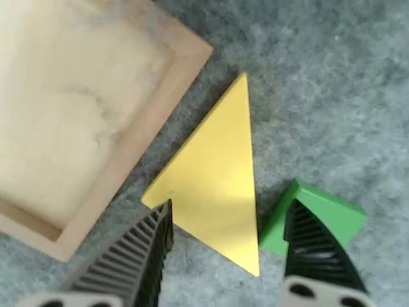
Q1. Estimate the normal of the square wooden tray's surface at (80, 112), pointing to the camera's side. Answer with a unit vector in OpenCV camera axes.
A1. [0.00, 0.42, -0.91]

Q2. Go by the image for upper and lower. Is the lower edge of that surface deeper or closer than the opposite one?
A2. Deeper

